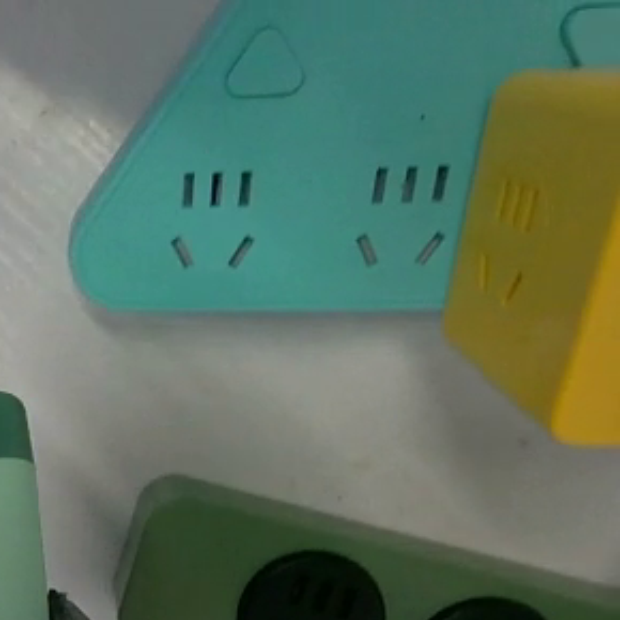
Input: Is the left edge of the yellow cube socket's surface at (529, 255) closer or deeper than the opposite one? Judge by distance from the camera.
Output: deeper
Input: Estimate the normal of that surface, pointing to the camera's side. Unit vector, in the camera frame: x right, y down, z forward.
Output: (-0.97, -0.04, -0.23)
